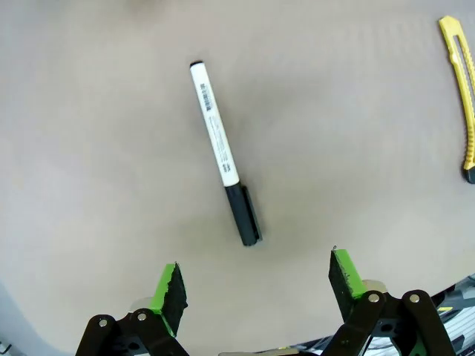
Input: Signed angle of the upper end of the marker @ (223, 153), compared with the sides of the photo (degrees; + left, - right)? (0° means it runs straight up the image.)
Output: 17
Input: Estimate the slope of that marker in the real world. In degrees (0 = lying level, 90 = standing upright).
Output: 2 degrees
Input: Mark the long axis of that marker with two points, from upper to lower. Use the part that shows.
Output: (194, 62) and (252, 245)
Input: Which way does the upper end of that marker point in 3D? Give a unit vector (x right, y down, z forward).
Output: (-0.29, -0.94, -0.20)
